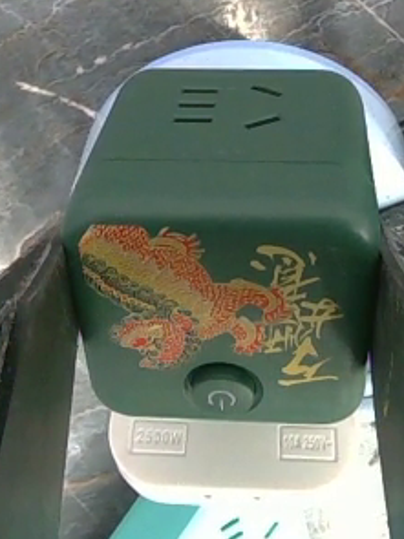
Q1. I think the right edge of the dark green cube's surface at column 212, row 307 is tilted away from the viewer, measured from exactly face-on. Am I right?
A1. no

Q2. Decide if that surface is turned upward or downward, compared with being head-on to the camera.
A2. downward

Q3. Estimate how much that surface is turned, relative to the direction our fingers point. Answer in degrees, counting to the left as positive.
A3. 5

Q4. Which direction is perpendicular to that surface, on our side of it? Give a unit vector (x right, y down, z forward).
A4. x=-0.12, y=0.64, z=-0.76

